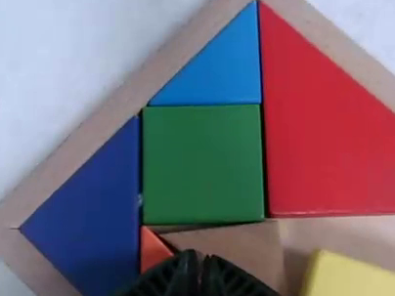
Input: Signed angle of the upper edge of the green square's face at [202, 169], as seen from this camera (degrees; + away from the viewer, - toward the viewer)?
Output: 11
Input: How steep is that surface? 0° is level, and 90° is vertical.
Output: 1°
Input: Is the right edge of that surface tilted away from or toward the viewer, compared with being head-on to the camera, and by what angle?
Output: 2° toward the viewer
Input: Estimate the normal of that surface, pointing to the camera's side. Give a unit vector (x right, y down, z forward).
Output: (-0.05, -0.24, -0.97)
